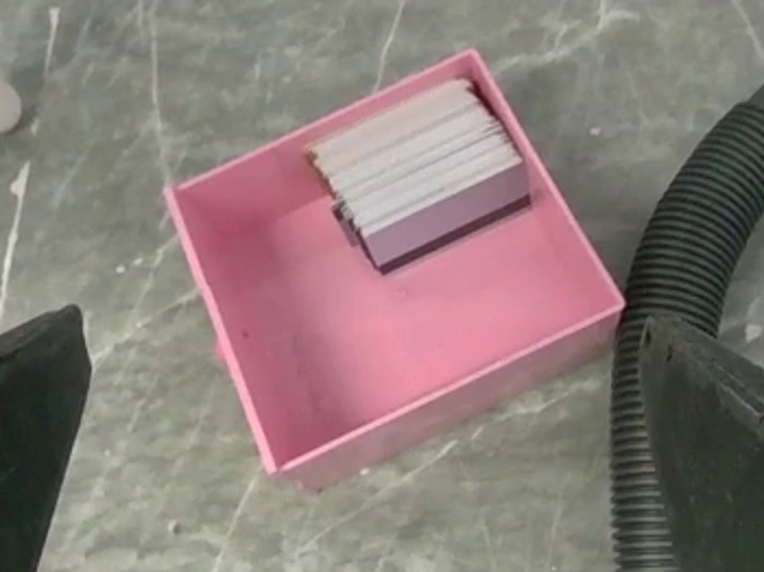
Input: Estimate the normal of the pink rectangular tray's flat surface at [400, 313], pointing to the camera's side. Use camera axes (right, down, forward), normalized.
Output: (-0.16, -0.31, -0.94)
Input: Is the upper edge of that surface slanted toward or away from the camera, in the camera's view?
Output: away
